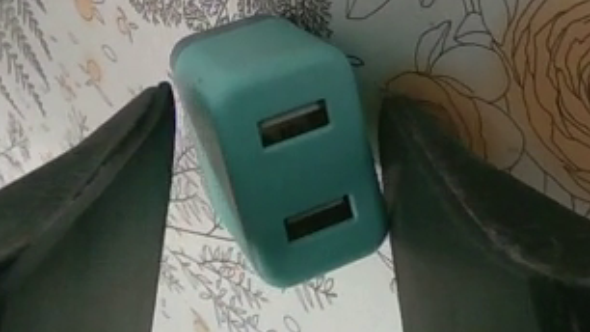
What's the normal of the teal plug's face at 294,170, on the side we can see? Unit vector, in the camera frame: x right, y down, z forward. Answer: x=0.19, y=0.33, z=-0.92
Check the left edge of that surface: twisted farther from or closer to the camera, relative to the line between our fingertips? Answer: Closer
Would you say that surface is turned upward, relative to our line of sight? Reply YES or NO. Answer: NO
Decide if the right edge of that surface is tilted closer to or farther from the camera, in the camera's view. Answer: Farther
